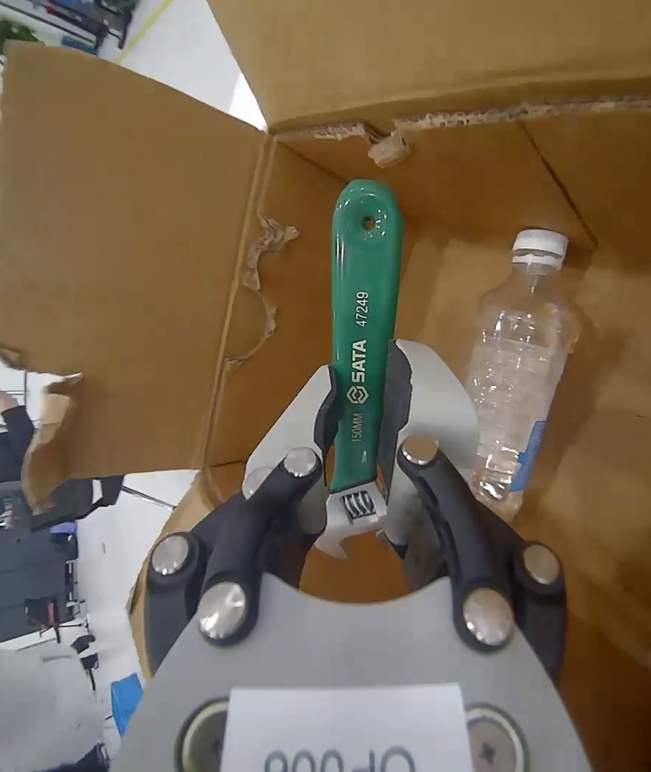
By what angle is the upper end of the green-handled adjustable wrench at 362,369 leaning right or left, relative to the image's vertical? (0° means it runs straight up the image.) Right by 2 degrees.
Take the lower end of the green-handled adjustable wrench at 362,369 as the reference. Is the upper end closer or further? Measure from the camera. Closer.
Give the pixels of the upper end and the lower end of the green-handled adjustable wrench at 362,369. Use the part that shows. 369,180 and 353,556
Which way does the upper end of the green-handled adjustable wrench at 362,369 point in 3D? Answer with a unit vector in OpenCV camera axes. x=0.00, y=-0.91, z=-0.41
